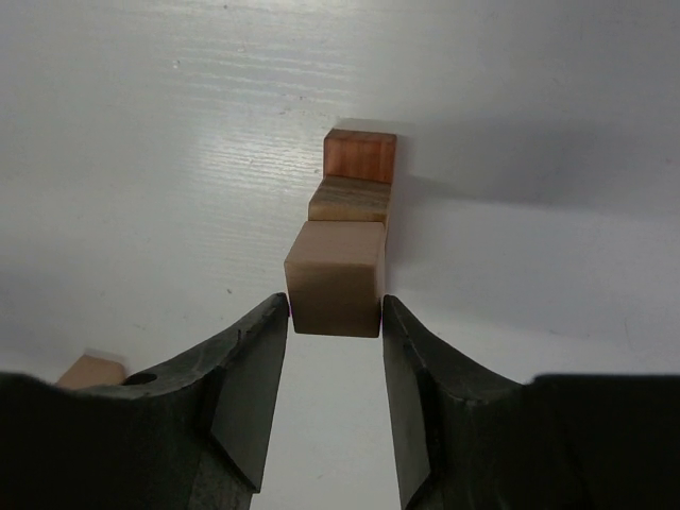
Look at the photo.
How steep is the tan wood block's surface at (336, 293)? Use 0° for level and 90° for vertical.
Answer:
2°
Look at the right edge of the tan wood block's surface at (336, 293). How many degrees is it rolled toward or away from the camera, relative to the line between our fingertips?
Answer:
toward by 8°
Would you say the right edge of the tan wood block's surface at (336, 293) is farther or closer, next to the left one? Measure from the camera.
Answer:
closer
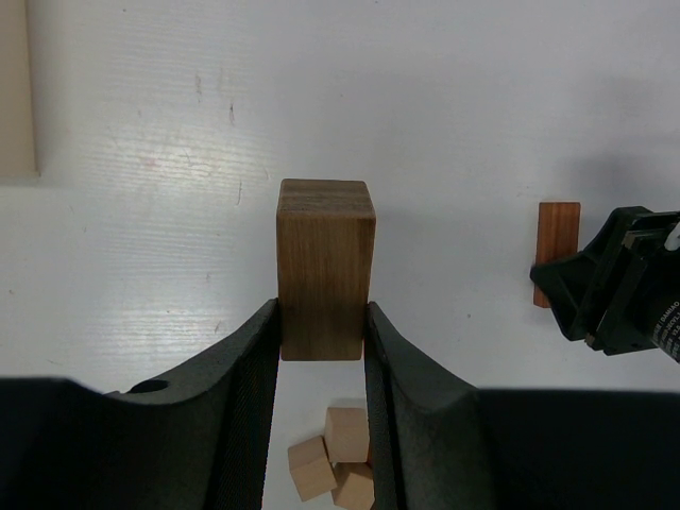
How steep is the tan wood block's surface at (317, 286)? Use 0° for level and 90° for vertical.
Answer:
23°
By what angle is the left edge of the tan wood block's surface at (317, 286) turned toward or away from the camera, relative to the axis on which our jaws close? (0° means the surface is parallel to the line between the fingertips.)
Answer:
toward by 1°
